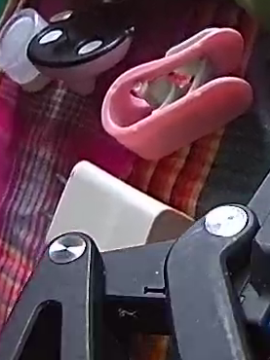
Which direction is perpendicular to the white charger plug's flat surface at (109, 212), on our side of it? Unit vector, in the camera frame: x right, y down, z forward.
[-0.63, -0.37, -0.69]
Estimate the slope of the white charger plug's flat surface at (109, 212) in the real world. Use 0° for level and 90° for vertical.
2°
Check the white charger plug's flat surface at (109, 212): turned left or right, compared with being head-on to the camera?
left
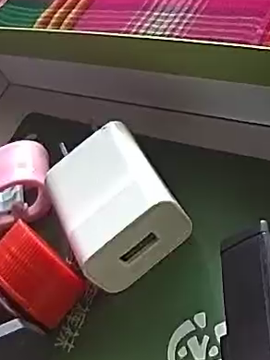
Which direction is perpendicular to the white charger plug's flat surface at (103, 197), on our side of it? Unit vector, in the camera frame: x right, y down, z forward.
[-0.45, -0.53, -0.72]
